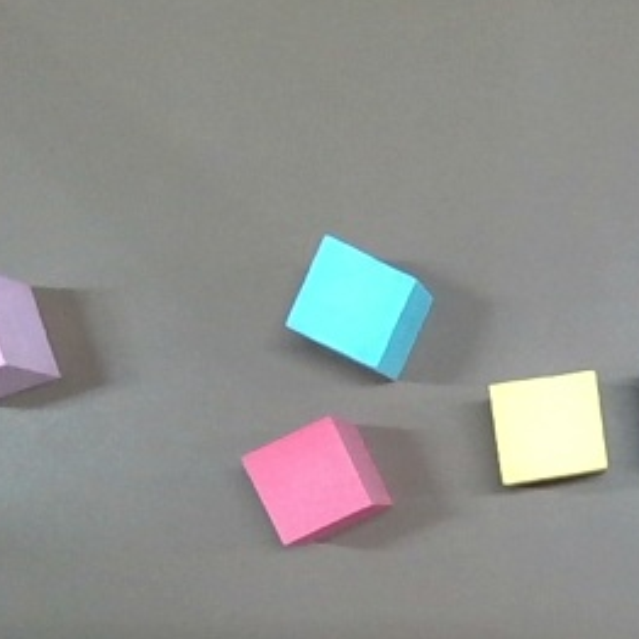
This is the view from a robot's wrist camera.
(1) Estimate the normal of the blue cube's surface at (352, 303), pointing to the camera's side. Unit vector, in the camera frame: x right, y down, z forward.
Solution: (-0.31, -0.14, -0.94)
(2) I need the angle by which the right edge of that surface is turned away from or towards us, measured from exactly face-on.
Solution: 17° towards
